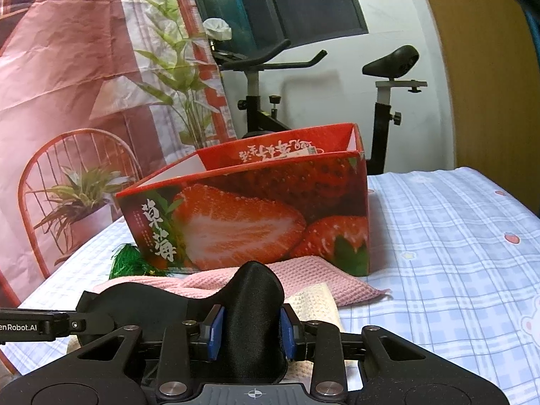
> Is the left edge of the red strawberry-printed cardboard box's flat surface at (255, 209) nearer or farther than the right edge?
Farther.
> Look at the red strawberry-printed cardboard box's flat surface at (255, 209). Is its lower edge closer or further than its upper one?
Further.
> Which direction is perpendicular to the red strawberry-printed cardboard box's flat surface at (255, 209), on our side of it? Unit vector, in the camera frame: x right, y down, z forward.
(-0.28, 0.40, -0.87)
